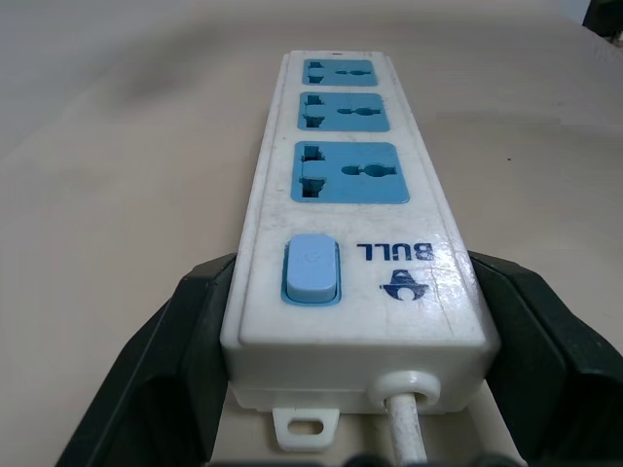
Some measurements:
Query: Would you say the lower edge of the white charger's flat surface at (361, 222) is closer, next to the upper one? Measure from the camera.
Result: Yes
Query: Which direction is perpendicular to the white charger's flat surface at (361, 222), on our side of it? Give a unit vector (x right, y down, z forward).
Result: [0.01, -0.73, -0.68]
